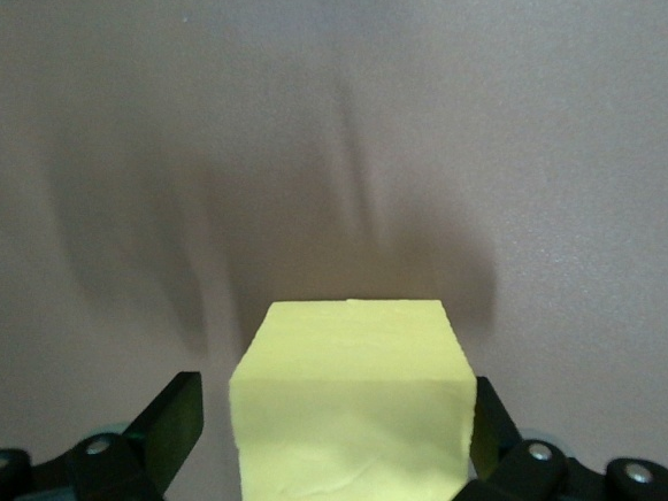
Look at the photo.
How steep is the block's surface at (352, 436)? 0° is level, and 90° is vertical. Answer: 6°
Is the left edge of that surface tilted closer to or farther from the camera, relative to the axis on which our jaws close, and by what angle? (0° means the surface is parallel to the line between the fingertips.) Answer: 1° farther
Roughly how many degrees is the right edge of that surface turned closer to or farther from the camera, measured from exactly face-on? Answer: 2° closer
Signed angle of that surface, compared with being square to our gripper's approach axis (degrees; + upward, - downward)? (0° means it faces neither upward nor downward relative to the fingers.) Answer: -4
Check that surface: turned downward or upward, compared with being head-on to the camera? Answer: down
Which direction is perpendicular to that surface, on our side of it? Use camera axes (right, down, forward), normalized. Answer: x=-0.08, y=0.20, z=-0.98
